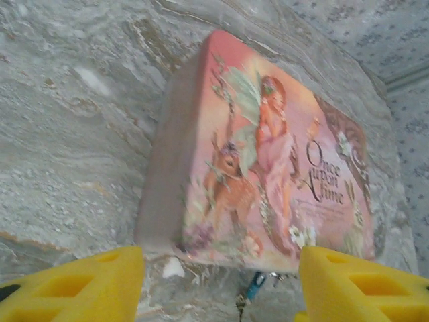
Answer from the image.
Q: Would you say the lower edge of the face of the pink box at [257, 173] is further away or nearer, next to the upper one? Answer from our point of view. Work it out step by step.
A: Normal (right, down, forward): [0.59, -0.20, -0.79]
Result: Nearer.
